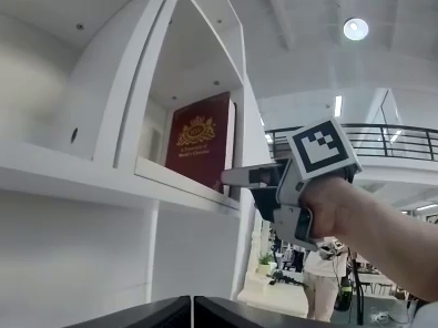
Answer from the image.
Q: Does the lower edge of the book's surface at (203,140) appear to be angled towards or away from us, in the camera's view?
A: towards
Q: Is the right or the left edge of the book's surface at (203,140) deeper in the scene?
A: left
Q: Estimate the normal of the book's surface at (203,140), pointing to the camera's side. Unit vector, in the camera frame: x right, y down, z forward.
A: [-0.42, -0.36, -0.83]
